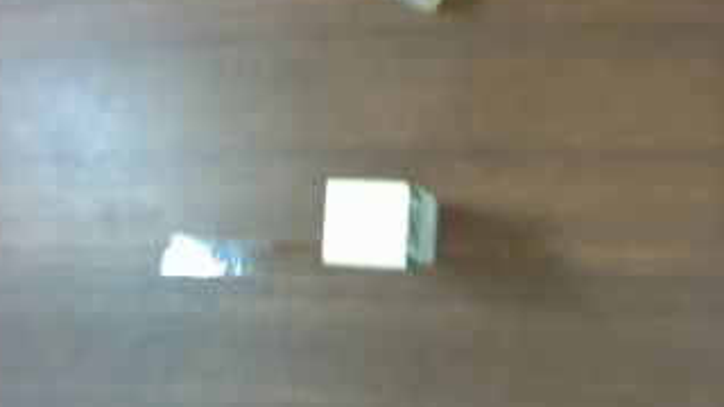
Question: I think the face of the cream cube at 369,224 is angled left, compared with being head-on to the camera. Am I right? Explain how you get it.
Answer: Normal (right, down, forward): (-0.23, -0.07, -0.97)
Result: yes

